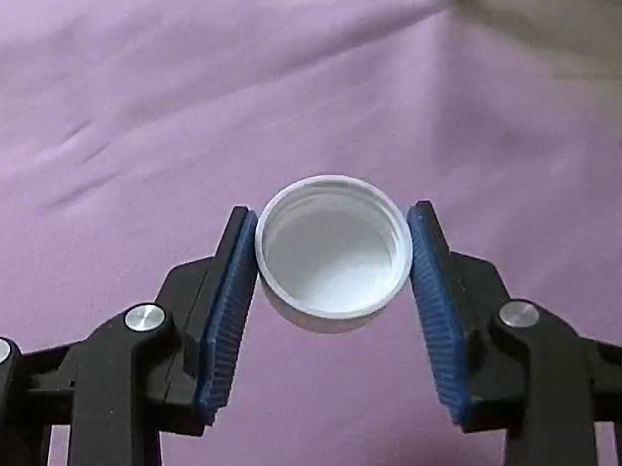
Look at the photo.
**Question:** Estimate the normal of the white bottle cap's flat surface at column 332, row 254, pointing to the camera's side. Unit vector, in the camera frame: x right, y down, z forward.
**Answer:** (-0.17, -0.33, -0.93)

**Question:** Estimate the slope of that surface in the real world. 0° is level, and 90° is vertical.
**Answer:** 22 deg

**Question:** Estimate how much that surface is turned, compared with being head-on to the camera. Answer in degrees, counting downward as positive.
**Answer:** -17

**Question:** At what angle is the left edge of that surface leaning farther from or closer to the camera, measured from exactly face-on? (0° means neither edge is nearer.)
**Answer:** Farther by 8 deg

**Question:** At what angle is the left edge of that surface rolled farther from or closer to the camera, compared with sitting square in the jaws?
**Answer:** Farther by 8 deg

